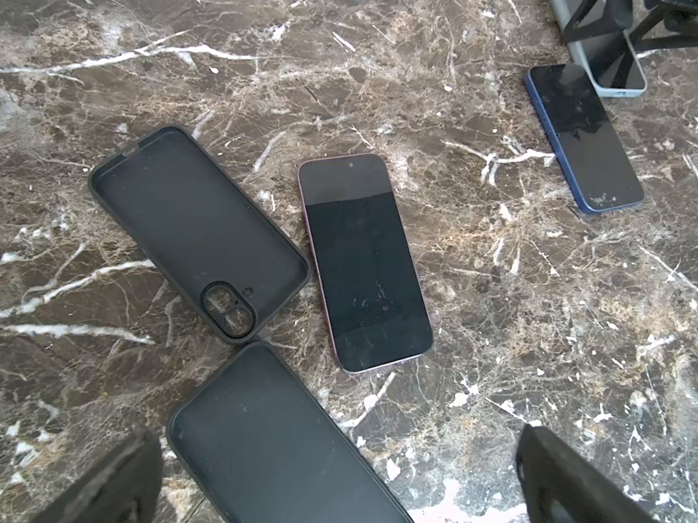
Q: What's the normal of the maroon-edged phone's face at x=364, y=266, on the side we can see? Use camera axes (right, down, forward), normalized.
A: (0.20, -0.28, -0.94)
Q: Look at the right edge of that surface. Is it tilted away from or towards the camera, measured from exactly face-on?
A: Away.
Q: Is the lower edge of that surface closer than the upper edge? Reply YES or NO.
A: YES
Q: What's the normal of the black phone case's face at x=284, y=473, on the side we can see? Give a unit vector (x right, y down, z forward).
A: (0.21, -0.29, -0.93)
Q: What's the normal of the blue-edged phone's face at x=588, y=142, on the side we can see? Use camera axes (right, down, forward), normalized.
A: (0.19, -0.28, -0.94)
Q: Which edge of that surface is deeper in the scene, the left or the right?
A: Right.
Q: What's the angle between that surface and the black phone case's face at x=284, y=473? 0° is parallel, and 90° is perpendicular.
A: 1°.
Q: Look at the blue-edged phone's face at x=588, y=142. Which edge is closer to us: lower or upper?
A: Lower.
